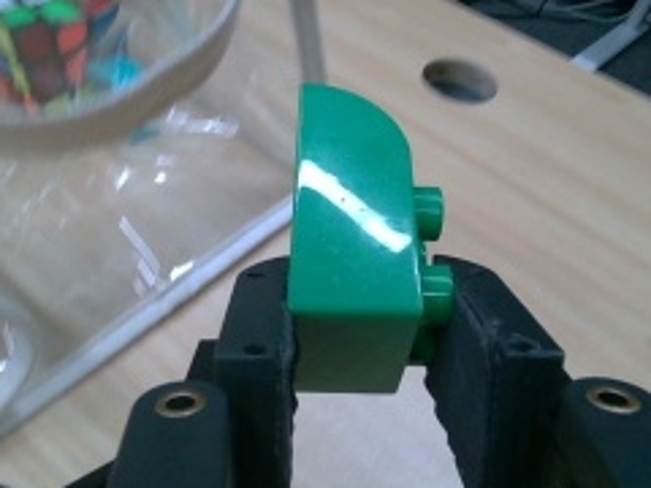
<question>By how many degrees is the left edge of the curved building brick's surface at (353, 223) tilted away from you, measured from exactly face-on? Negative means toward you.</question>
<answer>-4</answer>
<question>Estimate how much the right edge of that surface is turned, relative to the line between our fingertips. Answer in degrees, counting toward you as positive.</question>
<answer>1</answer>
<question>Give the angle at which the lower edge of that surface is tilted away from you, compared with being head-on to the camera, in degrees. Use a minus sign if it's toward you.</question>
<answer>-35</answer>
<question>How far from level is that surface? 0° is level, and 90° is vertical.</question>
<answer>9 degrees</answer>
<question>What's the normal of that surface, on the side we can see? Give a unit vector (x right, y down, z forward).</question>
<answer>[0.02, -0.55, -0.84]</answer>
